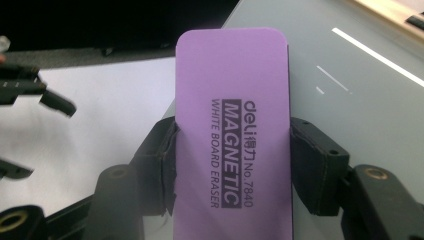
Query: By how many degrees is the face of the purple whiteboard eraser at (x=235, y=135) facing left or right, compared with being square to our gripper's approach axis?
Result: left by 7°
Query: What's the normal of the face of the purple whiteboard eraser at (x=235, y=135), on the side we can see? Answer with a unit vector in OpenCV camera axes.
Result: (-0.10, -0.05, -0.99)
